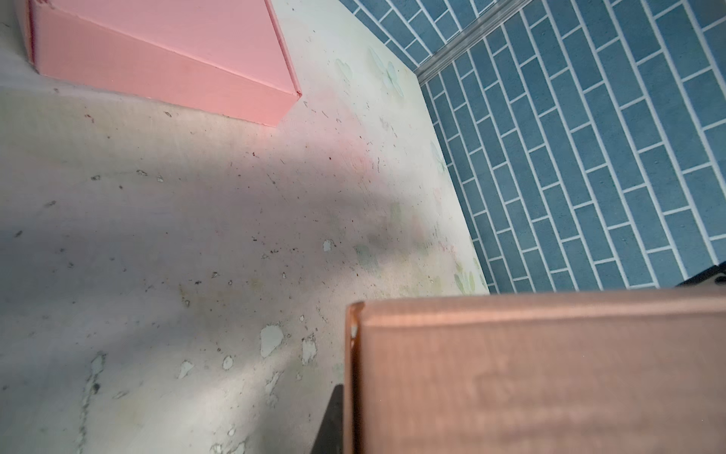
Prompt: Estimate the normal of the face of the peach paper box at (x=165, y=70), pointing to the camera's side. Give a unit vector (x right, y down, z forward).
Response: x=0.38, y=0.92, z=-0.11

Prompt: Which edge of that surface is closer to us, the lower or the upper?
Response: upper

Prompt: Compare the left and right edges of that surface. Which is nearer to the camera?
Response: left

